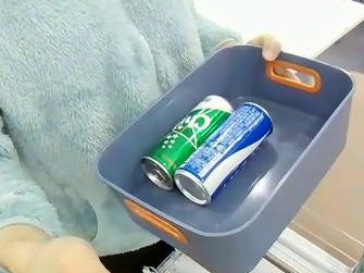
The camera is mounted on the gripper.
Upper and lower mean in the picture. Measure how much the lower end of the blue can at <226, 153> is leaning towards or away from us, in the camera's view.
Towards us by 30 deg
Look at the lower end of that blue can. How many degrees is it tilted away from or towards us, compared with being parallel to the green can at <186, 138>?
0 deg
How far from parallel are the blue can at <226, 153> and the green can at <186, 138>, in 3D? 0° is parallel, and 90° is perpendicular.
2 deg
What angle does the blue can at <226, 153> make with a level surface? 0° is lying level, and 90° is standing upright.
3 deg
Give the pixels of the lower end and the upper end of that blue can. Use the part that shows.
<186, 196> and <266, 110>
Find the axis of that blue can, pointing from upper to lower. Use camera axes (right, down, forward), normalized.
(-0.64, 0.63, -0.45)
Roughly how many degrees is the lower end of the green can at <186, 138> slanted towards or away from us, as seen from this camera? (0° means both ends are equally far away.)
Towards us by 27 deg
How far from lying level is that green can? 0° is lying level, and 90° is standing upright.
4 deg
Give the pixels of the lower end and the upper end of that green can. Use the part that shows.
<148, 178> and <224, 98>
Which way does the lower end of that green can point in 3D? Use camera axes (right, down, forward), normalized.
(-0.62, 0.65, -0.44)
